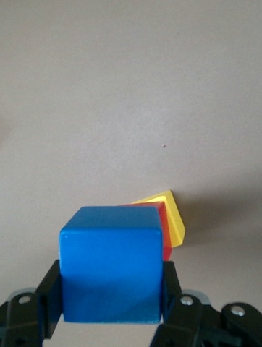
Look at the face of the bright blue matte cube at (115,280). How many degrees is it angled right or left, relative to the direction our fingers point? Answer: Left by 1 degree
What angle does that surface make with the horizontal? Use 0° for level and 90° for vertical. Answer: 13 degrees
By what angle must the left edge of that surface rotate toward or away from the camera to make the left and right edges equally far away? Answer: Turn it toward the camera by 5 degrees
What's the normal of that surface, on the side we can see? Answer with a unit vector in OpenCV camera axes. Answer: [-0.02, 0.03, -1.00]
